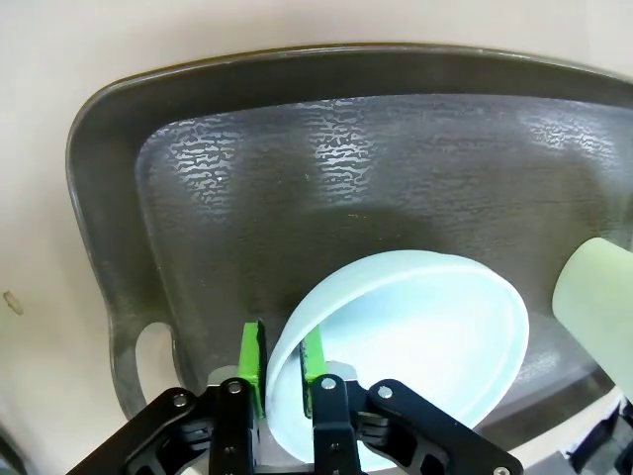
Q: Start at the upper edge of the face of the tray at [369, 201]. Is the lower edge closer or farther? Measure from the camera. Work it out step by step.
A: Normal (right, down, forward): [0.18, 0.36, -0.91]
Result: Farther.
